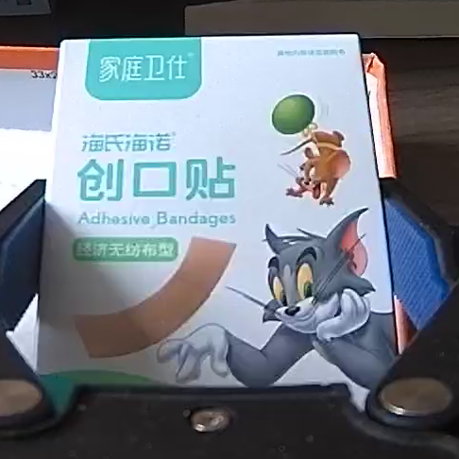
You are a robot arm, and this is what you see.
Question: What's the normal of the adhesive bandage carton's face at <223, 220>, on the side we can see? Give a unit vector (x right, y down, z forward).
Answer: [0.00, -0.31, -0.95]

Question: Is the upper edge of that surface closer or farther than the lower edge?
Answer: farther

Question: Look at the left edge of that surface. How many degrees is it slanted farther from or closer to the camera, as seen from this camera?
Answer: farther from the camera by 1°

